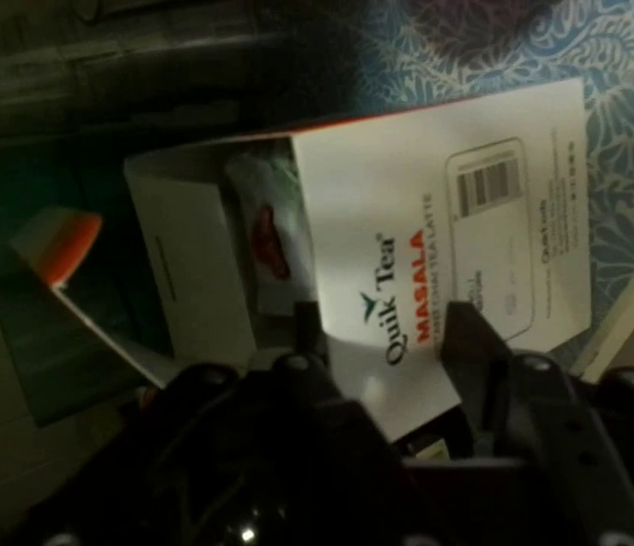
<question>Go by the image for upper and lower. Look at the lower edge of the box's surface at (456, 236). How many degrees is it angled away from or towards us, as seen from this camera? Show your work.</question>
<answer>Normal (right, down, forward): x=0.58, y=0.13, z=-0.80
Result: 8° away from us</answer>
